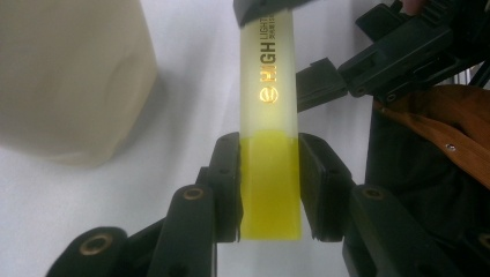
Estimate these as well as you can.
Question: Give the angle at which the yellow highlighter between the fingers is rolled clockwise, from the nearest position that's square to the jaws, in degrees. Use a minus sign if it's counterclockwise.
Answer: -1

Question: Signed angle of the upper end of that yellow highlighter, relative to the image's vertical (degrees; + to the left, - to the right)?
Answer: 2

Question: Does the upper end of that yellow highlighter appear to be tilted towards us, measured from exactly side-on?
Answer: no

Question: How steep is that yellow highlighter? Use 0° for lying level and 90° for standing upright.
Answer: 5 deg

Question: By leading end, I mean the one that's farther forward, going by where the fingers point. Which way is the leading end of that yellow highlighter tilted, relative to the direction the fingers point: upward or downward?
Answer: up

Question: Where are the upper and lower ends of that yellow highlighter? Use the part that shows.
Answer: [264, 12] and [273, 239]

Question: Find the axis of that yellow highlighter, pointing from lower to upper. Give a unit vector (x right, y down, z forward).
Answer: [-0.02, -0.98, 0.19]

